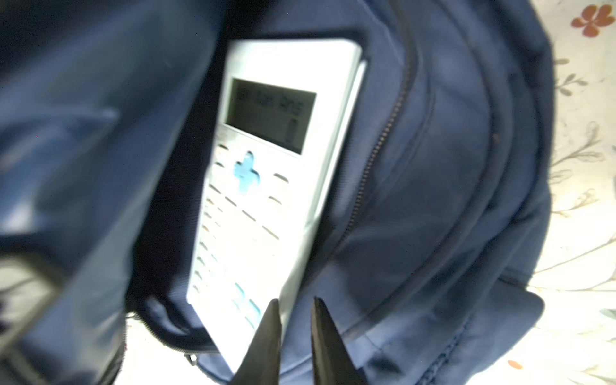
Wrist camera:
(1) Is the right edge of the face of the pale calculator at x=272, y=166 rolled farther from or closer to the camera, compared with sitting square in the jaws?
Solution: closer
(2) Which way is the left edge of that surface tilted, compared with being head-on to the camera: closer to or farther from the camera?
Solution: farther
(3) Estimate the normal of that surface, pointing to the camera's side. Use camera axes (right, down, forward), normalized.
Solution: [-0.56, 0.12, -0.82]
